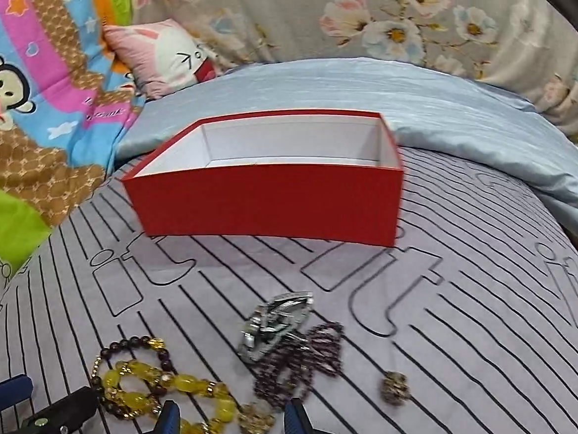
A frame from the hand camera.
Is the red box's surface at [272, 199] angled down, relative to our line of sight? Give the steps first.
Normal (right, down, forward): x=-0.18, y=0.56, z=-0.81
Result: Yes.
